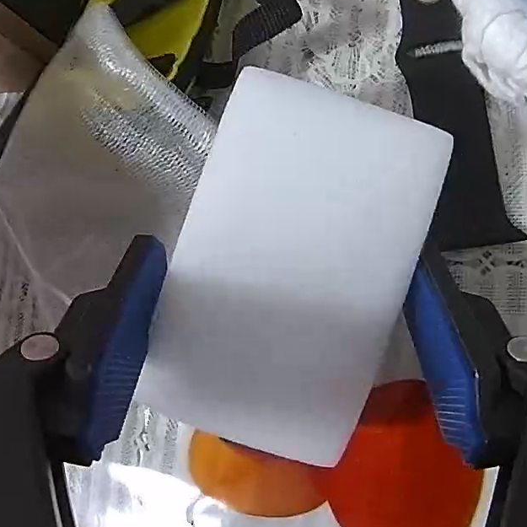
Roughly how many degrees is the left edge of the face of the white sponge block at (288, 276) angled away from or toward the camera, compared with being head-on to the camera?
Away from the camera by 3 degrees.

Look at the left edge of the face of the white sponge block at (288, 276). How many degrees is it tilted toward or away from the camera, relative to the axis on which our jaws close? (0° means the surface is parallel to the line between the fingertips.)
Away from the camera by 4 degrees.

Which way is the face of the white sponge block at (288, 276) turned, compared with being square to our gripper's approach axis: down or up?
Up.

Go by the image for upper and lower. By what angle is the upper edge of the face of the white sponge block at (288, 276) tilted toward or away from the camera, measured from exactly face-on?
Toward the camera by 3 degrees.

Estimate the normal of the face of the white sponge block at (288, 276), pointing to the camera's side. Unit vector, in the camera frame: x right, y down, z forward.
(-0.11, 0.02, -0.99)

